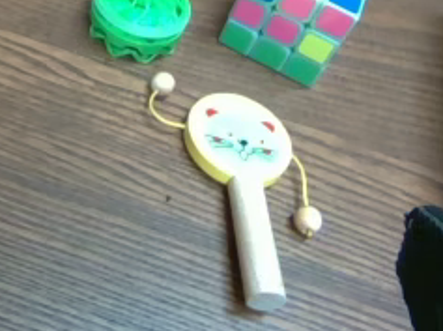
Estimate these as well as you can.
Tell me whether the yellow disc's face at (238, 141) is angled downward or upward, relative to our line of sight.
Upward

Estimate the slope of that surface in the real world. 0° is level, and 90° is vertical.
4°

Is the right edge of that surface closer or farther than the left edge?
Farther

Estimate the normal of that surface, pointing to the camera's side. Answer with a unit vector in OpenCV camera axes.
x=0.33, y=-0.58, z=-0.75

